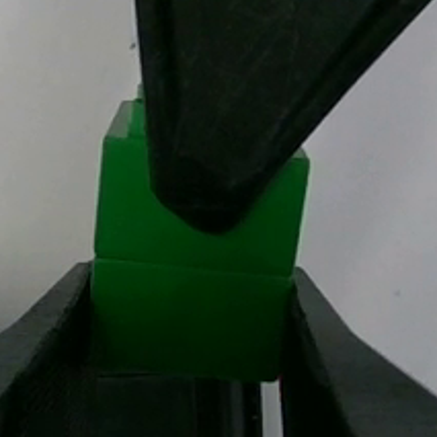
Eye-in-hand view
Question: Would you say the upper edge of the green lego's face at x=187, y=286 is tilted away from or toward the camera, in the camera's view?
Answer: toward

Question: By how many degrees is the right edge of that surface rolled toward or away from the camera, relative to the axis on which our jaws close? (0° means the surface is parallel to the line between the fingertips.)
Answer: 1° toward

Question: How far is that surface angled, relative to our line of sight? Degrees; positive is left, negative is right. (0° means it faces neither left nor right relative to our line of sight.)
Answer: 4

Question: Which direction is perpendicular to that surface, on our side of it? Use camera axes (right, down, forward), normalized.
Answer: [-0.03, 0.27, -0.96]

